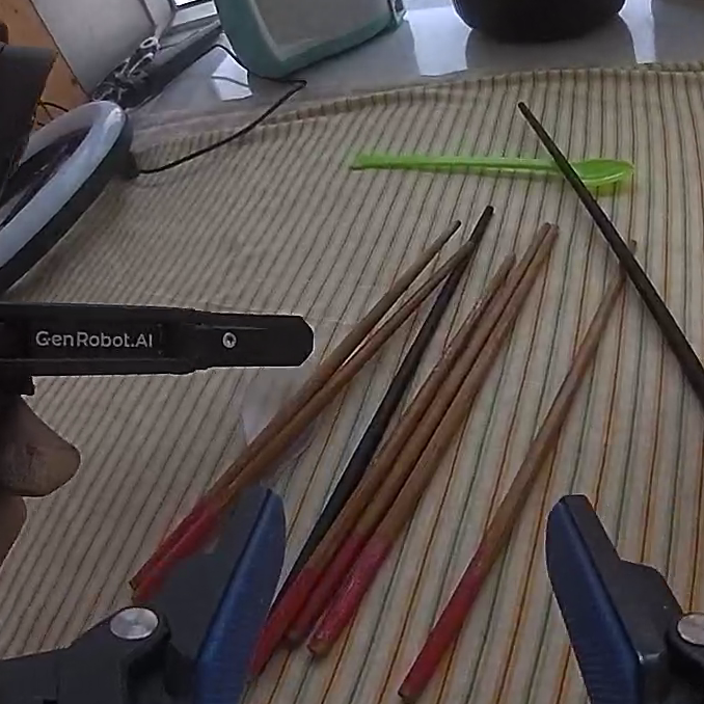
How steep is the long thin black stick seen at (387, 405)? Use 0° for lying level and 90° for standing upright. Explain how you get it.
Ends: lower (282, 604); upper (492, 206)
Axis, upper to lower (right, down, forward): [-0.45, 0.76, -0.47]
Up: [-0.30, -0.62, -0.72]
Result: 0°.
